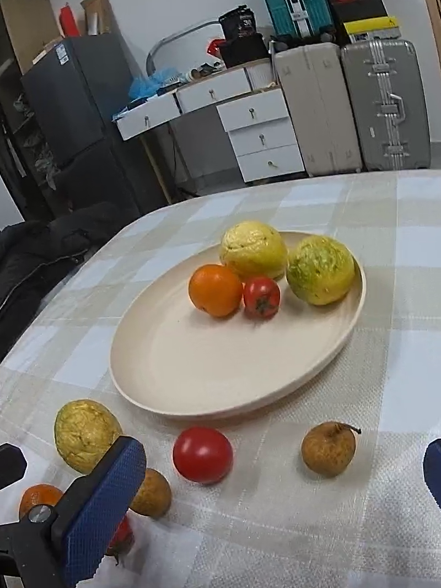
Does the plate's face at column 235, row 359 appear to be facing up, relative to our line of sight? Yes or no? yes
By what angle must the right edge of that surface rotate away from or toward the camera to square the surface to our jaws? turn it away from the camera by 15°
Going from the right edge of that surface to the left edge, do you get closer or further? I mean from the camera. further
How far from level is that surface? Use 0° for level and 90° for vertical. 1°
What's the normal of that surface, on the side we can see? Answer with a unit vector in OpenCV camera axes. [-0.37, -0.77, -0.52]
